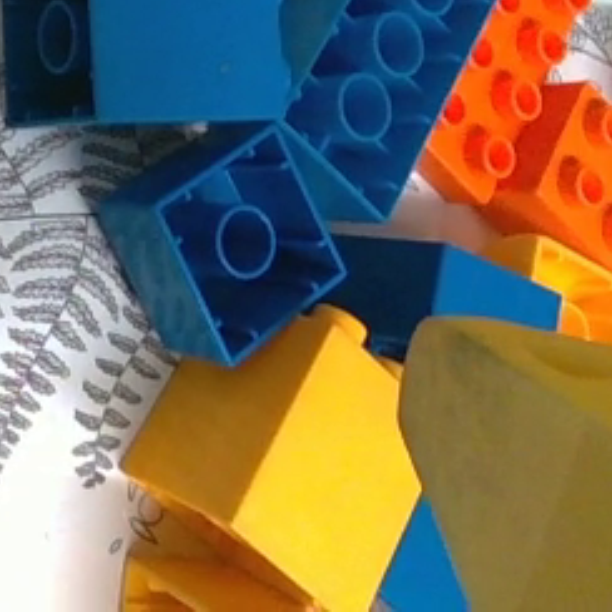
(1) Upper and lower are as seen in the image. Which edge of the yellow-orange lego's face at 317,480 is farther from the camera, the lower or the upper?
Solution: The lower edge
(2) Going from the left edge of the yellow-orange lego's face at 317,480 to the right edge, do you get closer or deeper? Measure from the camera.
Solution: Deeper
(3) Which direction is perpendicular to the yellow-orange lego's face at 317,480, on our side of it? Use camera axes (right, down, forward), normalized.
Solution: [0.66, 0.08, -0.75]
